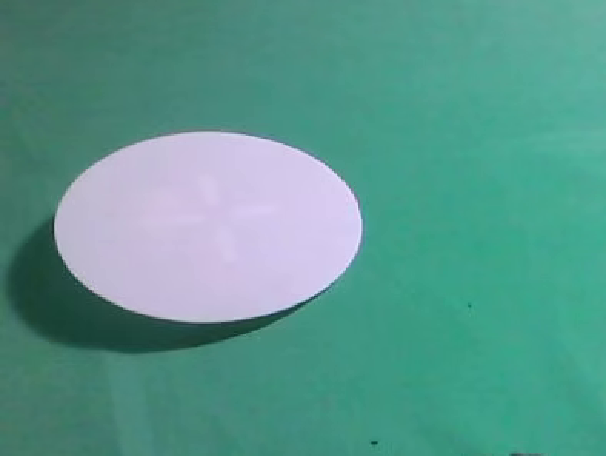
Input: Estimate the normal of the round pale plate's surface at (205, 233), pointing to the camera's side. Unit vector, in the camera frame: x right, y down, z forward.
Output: (-0.03, -0.74, -0.67)
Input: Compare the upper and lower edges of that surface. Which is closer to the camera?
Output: lower
